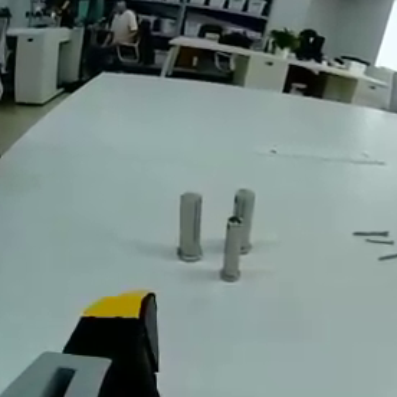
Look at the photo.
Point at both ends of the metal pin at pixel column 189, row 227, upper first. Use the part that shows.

column 191, row 193 and column 189, row 261

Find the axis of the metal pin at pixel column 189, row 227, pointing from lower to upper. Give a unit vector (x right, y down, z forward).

(0.07, -0.87, -0.49)

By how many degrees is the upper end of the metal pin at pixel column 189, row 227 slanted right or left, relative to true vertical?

0°

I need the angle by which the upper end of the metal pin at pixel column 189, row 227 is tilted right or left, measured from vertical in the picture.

right by 2°

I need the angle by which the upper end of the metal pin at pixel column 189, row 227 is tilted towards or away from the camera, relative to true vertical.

away from the camera by 3°

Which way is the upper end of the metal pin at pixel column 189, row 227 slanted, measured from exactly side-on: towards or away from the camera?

towards the camera

